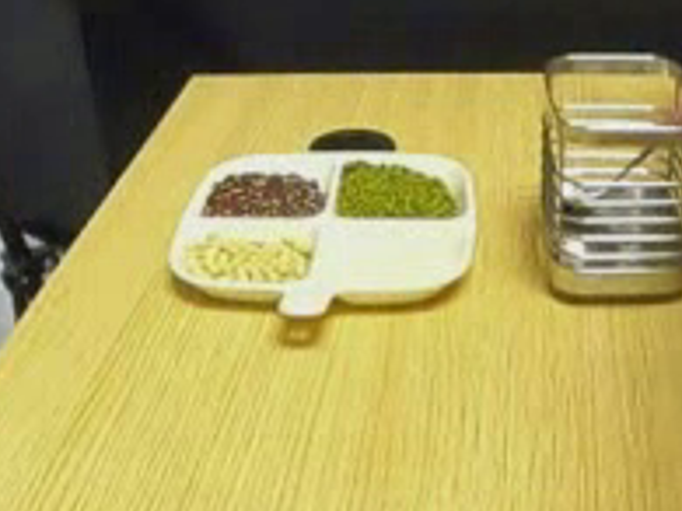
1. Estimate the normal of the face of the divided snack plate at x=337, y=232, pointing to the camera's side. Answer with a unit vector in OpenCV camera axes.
[-0.04, -0.84, -0.55]
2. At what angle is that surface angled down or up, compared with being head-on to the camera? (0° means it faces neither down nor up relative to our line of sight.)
58° up
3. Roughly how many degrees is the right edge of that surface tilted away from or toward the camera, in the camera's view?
4° toward
